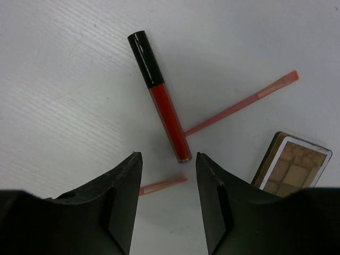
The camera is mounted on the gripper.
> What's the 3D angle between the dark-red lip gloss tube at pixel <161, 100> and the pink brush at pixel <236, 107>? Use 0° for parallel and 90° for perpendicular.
83°.
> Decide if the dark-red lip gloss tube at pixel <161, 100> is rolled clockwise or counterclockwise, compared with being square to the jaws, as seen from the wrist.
Counterclockwise.
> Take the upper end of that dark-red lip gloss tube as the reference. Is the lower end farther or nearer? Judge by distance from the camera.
Farther.
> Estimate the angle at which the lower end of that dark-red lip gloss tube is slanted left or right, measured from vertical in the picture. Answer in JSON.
{"direction": "right", "degrees": 21}
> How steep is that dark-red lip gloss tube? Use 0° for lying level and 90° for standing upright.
2°.
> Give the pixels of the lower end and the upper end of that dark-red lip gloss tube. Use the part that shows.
<186, 162> and <135, 32>
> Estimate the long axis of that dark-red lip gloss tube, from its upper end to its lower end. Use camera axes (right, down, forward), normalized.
(0.35, 0.88, 0.32)
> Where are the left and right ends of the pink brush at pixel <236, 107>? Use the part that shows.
<184, 135> and <298, 74>
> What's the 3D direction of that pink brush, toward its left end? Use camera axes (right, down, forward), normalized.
(-0.88, 0.47, 0.04)
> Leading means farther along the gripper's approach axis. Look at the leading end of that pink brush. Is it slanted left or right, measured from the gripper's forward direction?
Right.
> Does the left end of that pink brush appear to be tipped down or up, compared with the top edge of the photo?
Down.
